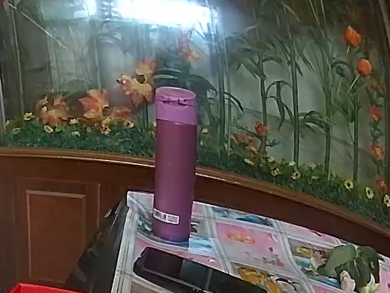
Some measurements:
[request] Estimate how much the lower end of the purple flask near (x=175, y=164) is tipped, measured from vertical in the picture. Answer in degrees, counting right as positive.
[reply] -3
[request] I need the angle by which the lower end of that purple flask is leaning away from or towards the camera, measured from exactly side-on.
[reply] 7 degrees away from the camera
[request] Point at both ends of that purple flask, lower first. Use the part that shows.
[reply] (x=168, y=241) and (x=175, y=87)
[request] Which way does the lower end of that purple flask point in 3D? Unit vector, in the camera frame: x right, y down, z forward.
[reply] x=-0.12, y=0.99, z=0.07
